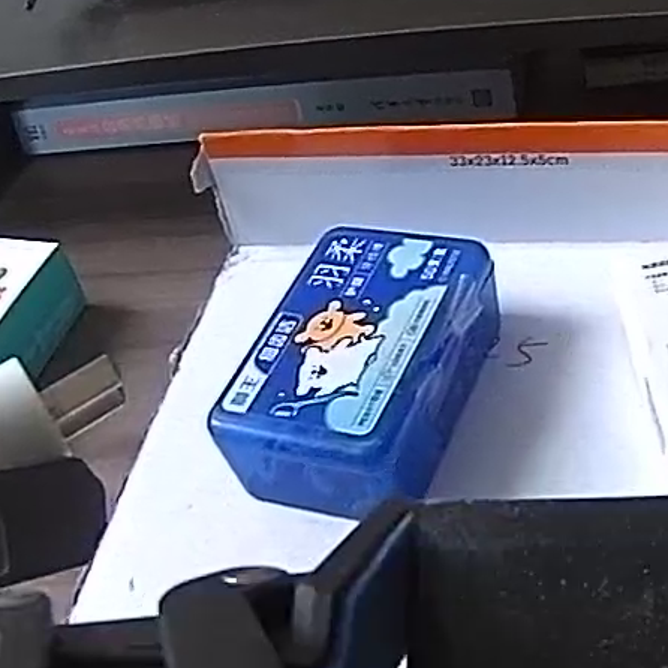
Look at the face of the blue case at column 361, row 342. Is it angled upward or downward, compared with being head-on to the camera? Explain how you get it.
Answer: Normal (right, down, forward): x=-0.26, y=-0.70, z=-0.66
Result: Upward
